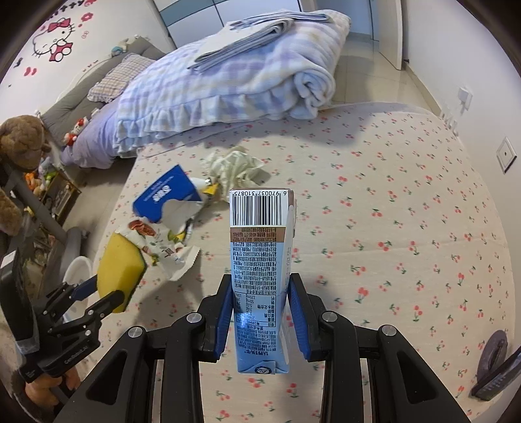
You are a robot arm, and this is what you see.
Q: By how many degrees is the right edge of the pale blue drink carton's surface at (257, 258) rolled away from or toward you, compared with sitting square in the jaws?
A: toward by 5°
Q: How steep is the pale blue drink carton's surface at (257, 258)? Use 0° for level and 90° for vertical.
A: 31°
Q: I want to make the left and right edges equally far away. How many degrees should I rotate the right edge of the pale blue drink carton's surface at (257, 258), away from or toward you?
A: turn it away from me by 6°
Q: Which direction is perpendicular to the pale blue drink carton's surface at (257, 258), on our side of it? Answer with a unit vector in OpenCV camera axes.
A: (-0.09, -0.04, -1.00)
